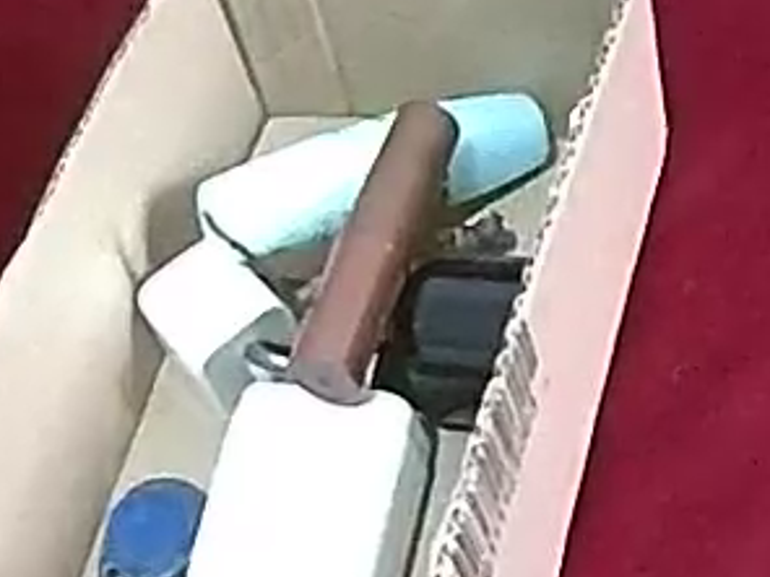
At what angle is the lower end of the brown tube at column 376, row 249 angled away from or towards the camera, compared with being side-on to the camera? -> Towards by 30°
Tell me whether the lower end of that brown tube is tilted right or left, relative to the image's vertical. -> Left
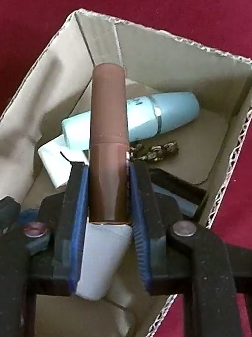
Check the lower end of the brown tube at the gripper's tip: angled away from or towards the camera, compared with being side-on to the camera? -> Towards
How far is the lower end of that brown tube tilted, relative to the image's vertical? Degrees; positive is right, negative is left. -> -1
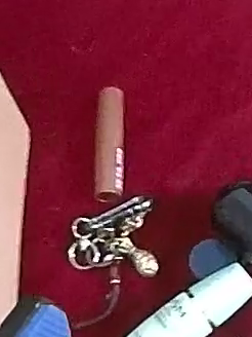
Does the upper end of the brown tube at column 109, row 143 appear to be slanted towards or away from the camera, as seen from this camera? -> Away
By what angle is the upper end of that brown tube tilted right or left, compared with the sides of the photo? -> Right by 1°
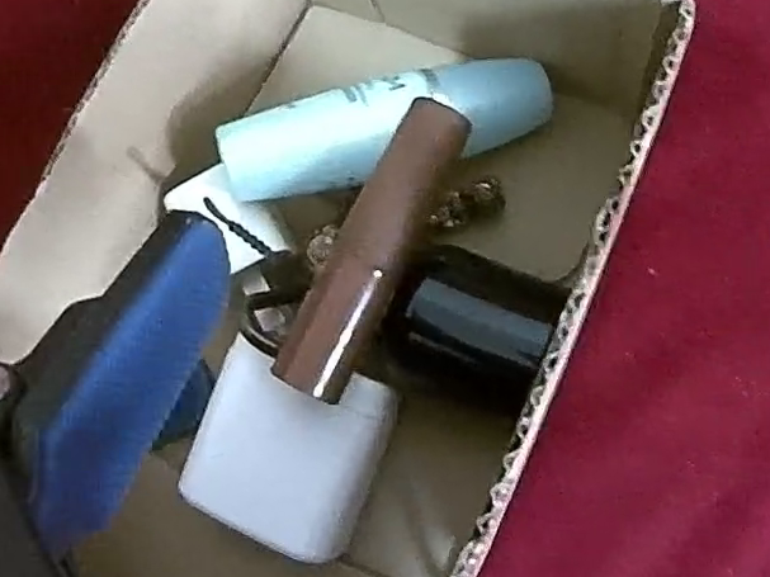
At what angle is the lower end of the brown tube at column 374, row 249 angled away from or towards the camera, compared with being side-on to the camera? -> Towards by 5°
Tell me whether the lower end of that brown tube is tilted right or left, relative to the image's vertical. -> Left
